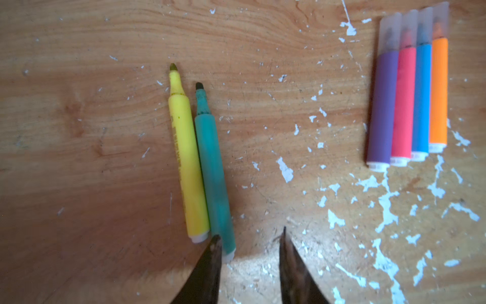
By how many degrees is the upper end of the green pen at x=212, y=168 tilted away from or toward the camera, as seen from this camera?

0 degrees

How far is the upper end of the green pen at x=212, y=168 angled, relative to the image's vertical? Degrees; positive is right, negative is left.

-9

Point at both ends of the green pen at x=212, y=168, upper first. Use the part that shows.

x=198, y=82 and x=228, y=262

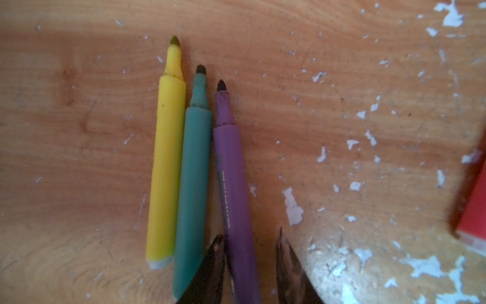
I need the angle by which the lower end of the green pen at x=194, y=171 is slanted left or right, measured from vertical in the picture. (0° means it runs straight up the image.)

3 degrees left

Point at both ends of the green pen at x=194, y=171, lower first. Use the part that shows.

x=187, y=299 and x=201, y=65

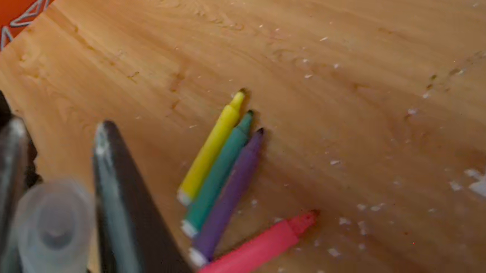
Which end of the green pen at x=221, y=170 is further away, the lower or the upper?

the upper end

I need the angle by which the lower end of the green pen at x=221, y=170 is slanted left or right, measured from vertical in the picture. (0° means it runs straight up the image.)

28 degrees left

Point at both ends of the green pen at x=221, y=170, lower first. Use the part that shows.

x=186, y=234 and x=253, y=111

